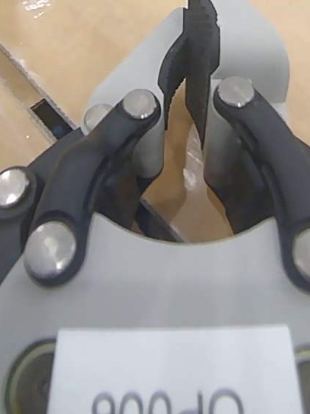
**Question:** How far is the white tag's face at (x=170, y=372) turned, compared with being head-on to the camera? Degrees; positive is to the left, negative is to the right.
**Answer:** 1

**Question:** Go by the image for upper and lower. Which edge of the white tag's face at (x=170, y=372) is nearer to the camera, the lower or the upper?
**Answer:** Lower.

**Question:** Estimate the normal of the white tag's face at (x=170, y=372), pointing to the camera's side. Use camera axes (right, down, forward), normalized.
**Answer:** [-0.05, -0.50, -0.87]

